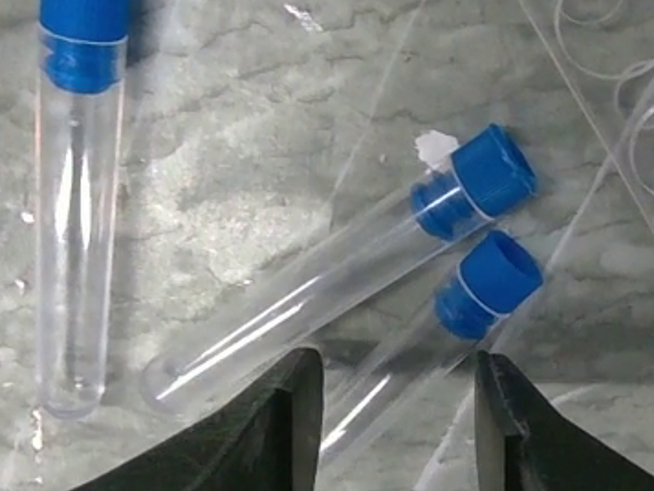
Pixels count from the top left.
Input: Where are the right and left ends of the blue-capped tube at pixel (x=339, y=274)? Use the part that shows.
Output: (x=522, y=153) and (x=147, y=401)
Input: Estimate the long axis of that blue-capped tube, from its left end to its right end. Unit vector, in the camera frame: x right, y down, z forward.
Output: (0.74, -0.51, -0.44)
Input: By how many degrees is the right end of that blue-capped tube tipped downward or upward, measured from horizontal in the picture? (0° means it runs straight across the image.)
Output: 33 degrees up
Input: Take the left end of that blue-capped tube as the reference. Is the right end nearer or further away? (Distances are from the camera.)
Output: nearer
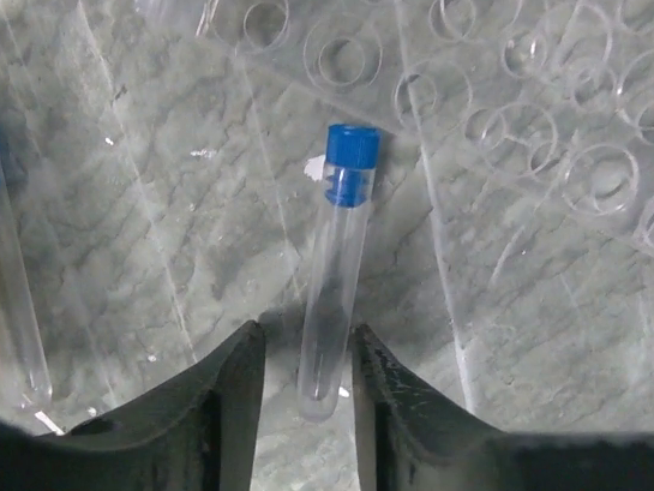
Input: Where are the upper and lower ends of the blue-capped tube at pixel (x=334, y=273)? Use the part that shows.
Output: (x=355, y=125) and (x=313, y=421)
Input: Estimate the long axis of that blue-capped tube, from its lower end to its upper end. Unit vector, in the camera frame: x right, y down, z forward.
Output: (0.12, -0.93, -0.35)
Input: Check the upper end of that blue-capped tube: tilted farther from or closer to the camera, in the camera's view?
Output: closer
